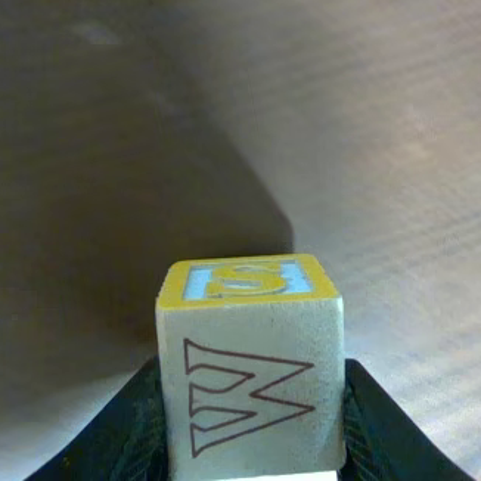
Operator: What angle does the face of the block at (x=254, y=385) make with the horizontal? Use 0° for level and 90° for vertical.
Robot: 14°
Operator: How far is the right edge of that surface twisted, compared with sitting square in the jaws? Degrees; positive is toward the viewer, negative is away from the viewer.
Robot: -3
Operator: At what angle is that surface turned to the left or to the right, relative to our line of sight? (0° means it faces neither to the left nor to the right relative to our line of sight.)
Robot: 4° right
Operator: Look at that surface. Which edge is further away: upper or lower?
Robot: lower
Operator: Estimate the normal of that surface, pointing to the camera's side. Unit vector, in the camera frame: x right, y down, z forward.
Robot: [0.04, 0.10, -0.99]
